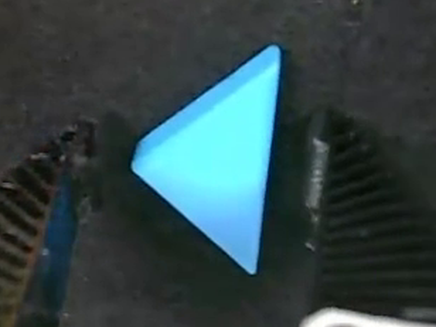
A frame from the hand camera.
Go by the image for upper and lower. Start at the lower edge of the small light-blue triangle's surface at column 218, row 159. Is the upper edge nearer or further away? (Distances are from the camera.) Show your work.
Normal (right, down, forward): [-0.04, 0.57, -0.82]
Result: Nearer
